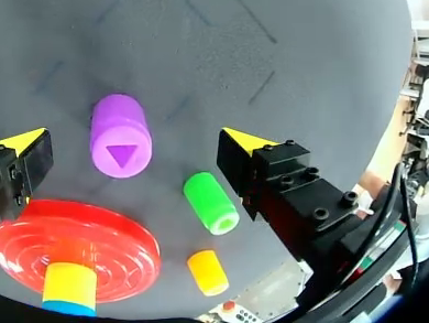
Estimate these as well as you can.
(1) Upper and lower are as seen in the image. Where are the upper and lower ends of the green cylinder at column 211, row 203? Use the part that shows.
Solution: column 193, row 175 and column 229, row 231
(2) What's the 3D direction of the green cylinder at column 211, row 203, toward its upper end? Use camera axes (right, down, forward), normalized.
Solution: x=-0.44, y=-0.56, z=0.70
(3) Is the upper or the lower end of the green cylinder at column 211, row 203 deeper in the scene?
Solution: upper
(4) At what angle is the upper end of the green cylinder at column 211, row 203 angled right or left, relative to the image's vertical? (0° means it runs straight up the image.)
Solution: 32 deg left
